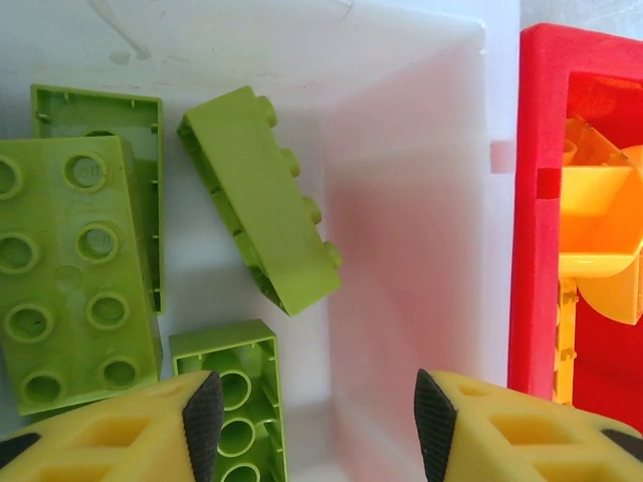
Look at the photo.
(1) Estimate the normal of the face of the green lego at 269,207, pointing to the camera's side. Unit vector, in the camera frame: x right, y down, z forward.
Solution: (0.39, 0.09, -0.92)
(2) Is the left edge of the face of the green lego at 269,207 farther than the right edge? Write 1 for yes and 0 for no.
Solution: 0
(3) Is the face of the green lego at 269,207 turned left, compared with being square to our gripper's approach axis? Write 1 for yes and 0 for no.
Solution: 0
